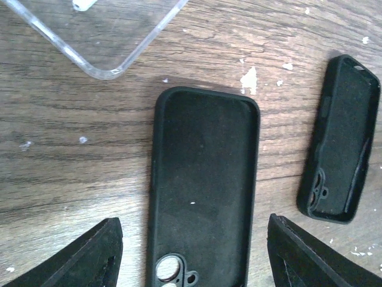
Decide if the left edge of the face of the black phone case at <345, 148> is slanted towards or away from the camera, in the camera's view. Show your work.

Normal (right, down, forward): (0.42, 0.06, -0.90)
Result: towards the camera

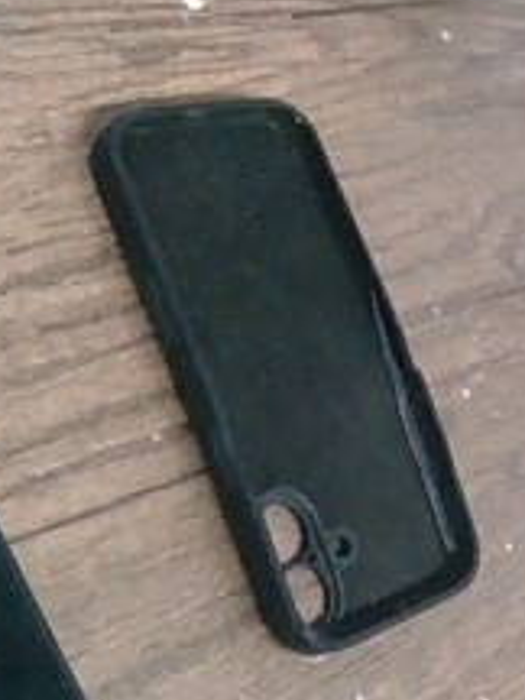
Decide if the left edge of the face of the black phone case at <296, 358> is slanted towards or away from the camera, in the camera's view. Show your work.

Normal (right, down, forward): (0.59, -0.31, -0.75)
Result: towards the camera

